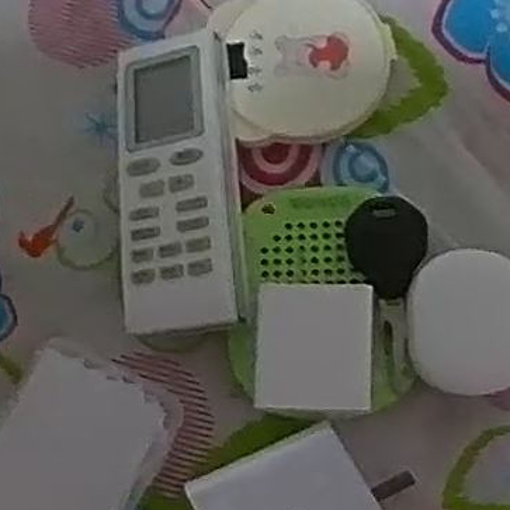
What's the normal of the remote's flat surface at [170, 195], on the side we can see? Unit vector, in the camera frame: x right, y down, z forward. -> [-0.38, -0.21, -0.90]
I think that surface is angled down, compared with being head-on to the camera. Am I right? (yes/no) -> no
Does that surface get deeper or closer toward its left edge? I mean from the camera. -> deeper
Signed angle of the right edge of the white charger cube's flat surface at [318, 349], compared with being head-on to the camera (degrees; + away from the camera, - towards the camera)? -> -4
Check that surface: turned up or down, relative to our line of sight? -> up
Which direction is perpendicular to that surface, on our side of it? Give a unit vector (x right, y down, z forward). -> [-0.13, -0.26, -0.96]
